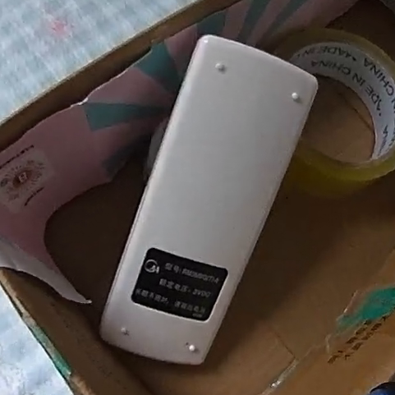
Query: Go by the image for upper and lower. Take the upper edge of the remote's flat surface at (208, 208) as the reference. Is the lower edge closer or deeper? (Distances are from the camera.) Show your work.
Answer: Normal (right, down, forward): [0.12, 0.25, -0.96]
Result: Deeper.
